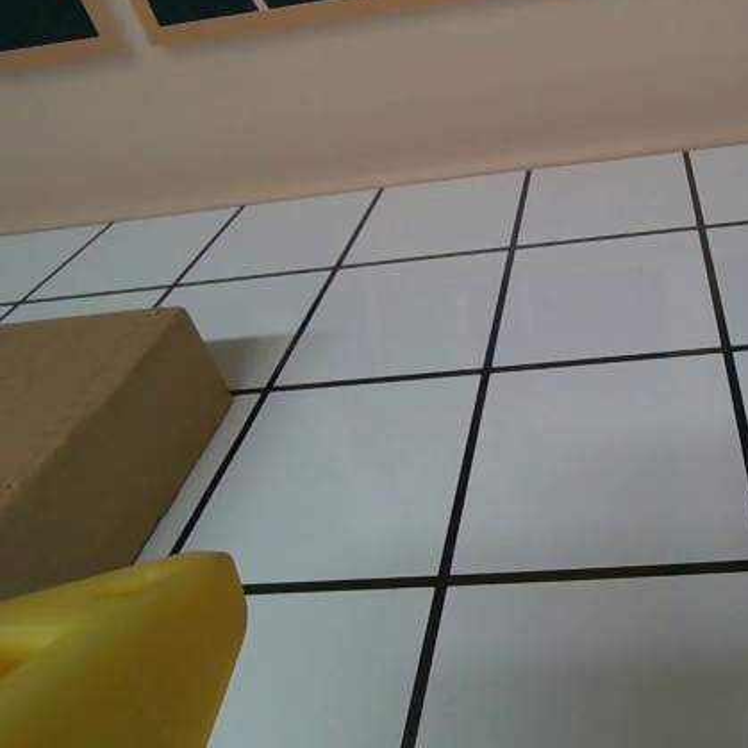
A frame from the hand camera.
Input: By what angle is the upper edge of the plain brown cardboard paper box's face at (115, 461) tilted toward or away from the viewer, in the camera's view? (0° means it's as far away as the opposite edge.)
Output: Away by 2 degrees
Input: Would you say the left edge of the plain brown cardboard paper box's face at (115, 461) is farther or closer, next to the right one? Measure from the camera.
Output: Closer
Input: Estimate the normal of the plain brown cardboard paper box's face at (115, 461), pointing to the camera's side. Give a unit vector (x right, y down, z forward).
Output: (0.92, -0.08, -0.39)
